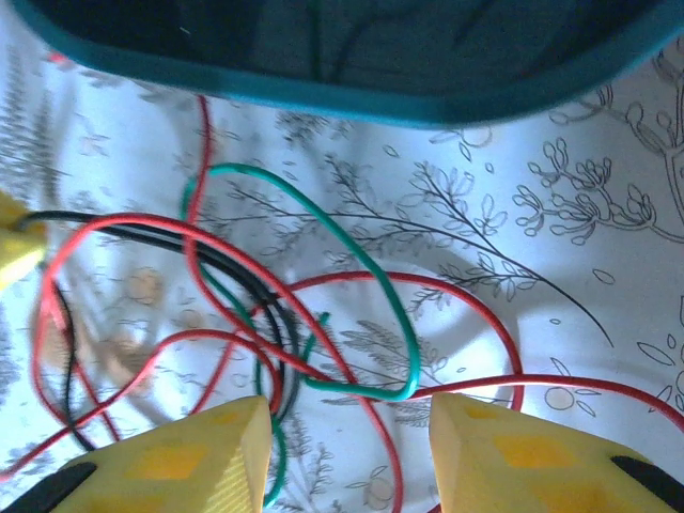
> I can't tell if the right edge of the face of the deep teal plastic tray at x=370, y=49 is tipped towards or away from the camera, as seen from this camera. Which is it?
Towards the camera.
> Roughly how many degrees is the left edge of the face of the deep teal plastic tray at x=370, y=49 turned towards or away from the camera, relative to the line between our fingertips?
Away from the camera by 18°.
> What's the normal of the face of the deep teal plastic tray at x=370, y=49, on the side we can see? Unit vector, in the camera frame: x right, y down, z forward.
[-0.31, 0.12, -0.94]
